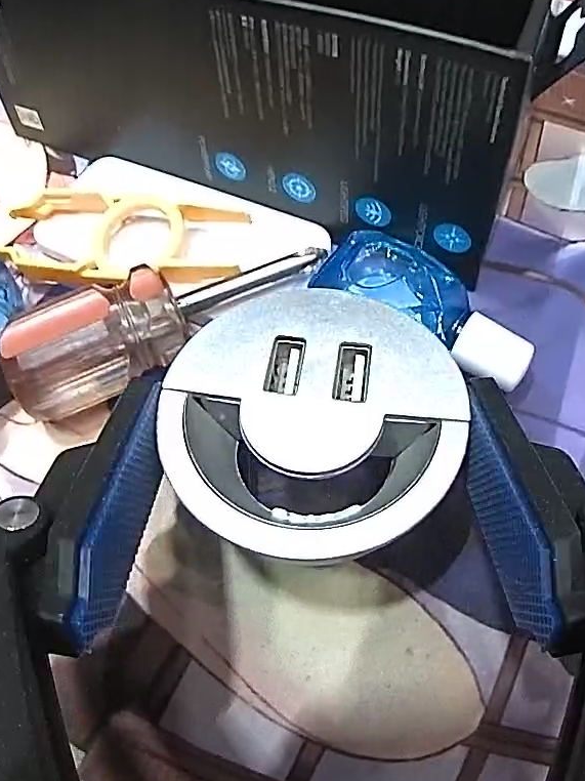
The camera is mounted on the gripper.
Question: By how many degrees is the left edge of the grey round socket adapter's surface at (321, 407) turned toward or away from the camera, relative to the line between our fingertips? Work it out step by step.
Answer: Normal (right, down, forward): [-0.07, -0.54, -0.84]
Line between the fingertips: [1.00, 0.01, -0.03]
Result: Away by 3°.

